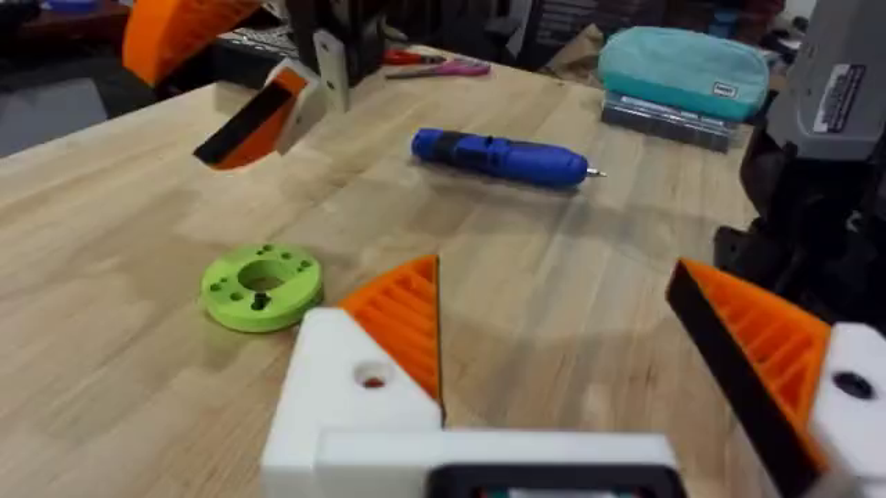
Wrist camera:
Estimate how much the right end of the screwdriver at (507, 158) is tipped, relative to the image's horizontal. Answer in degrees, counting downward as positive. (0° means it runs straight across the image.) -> 10
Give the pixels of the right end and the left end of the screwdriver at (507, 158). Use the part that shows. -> (605, 176) and (412, 141)
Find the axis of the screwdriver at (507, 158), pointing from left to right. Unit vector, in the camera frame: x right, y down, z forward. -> [0.96, 0.21, -0.17]
